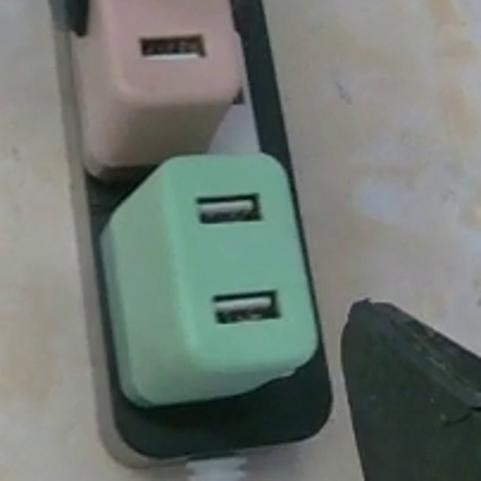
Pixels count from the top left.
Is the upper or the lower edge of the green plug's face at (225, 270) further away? Upper.
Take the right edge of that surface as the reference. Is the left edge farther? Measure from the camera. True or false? False.
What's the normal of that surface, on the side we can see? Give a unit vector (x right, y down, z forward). x=0.30, y=-0.25, z=-0.92
